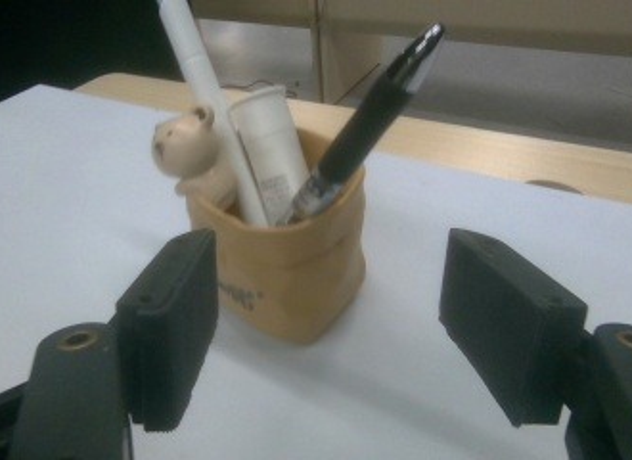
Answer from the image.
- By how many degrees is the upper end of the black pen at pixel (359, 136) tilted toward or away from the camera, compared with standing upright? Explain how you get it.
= Ends: upper (442, 26); lower (288, 230)
Axis, lower to upper (right, down, forward): (0.52, -0.63, -0.57)
Up: (-0.06, -0.74, -0.67)
Result: 3 degrees away from the camera.
